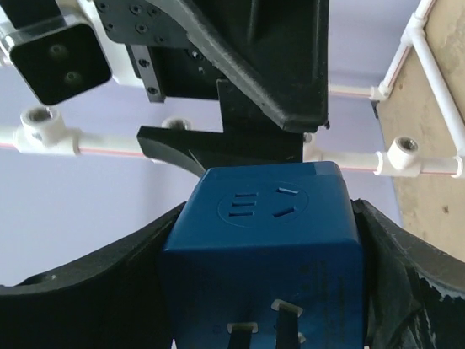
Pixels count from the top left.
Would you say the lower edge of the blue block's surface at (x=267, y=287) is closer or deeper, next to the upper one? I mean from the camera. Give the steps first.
Normal (right, down, forward): [-0.16, 0.33, -0.93]
Result: deeper

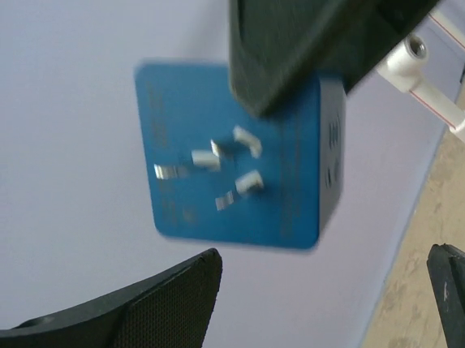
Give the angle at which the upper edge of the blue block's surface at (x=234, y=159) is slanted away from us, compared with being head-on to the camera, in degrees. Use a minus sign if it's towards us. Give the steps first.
Normal (right, down, forward): [-0.43, 0.24, -0.87]
Result: -13

